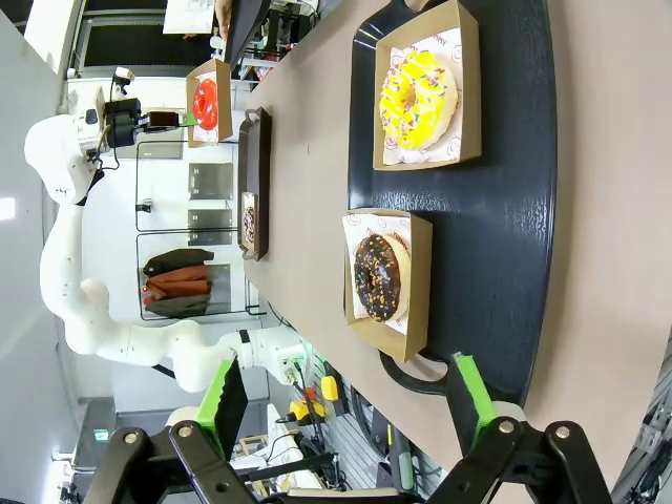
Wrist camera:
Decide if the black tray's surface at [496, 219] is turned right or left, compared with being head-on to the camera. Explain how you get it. Normal (right, down, forward): (-0.90, 0.04, -0.44)
Result: Left
